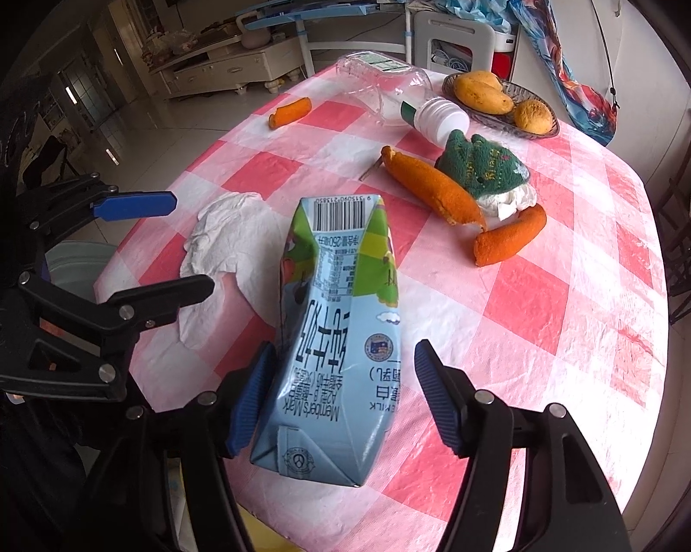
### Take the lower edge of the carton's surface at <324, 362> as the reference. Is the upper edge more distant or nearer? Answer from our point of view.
More distant

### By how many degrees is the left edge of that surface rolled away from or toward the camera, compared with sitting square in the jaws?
1° away from the camera

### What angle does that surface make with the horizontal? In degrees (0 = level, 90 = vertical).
6°

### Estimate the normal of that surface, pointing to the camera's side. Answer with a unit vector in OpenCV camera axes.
[-0.01, -0.52, -0.85]

